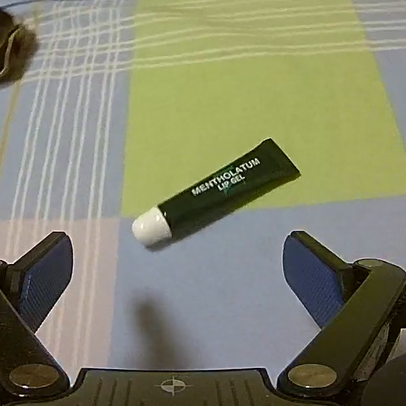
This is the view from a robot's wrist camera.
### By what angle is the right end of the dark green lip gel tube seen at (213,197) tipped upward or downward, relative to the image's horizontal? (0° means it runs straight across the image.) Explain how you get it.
Ends: right (289,152); left (136,241)
Result: upward by 30 deg

